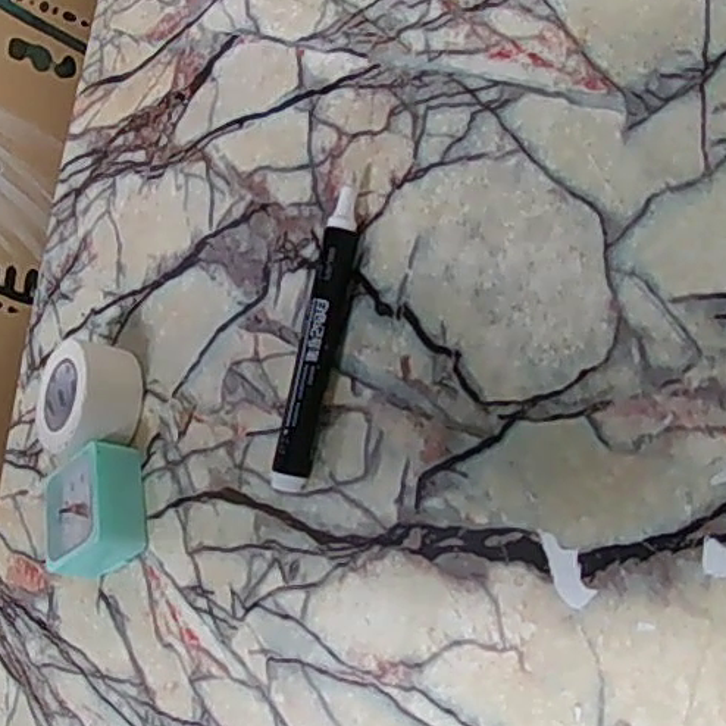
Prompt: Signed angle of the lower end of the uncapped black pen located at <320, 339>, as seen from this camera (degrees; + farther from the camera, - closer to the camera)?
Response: -4

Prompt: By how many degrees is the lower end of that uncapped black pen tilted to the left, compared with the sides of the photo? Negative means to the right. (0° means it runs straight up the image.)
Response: 12

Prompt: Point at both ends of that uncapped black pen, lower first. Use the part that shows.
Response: <287, 490> and <351, 187>

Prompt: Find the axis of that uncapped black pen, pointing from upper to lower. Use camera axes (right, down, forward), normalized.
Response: x=-0.20, y=0.98, z=-0.06

